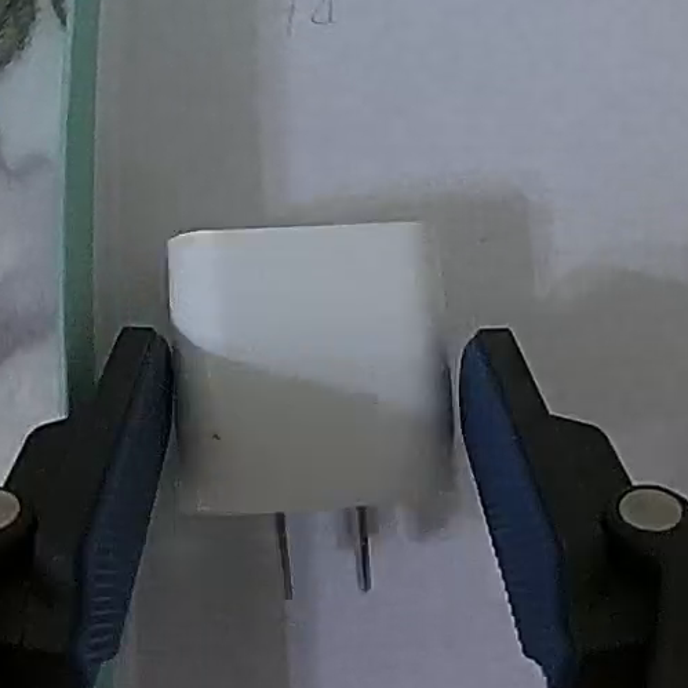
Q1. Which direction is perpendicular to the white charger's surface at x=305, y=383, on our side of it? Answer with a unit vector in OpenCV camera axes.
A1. [0.14, -0.03, -0.99]

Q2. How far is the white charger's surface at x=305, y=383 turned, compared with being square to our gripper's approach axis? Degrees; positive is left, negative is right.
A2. -5

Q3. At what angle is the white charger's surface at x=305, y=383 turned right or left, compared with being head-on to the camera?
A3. Right by 5 degrees

